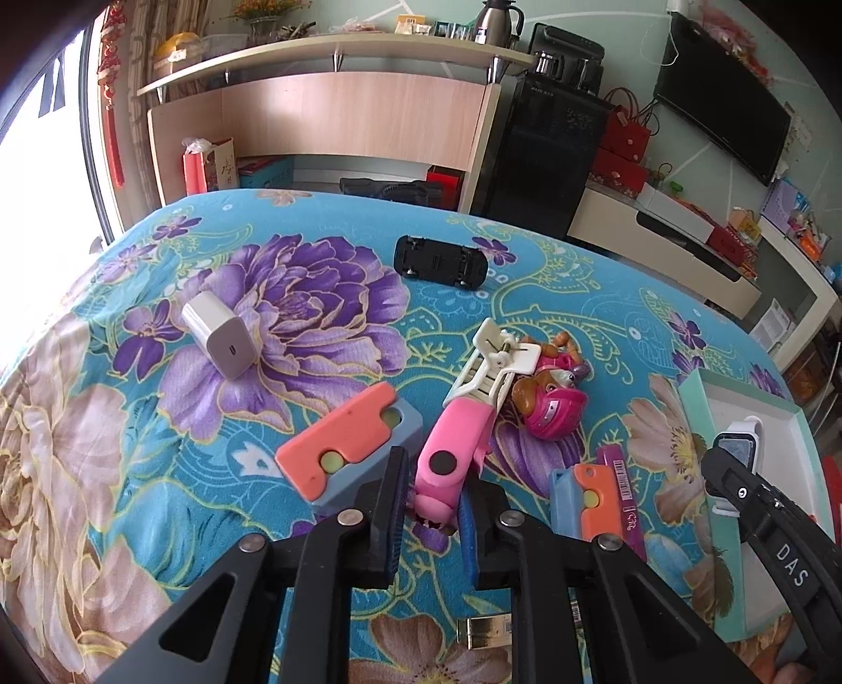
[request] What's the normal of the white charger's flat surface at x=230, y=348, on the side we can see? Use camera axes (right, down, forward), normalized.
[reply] x=0.81, y=0.46, z=-0.36
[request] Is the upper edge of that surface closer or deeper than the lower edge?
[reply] closer
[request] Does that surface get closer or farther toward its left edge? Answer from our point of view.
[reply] closer
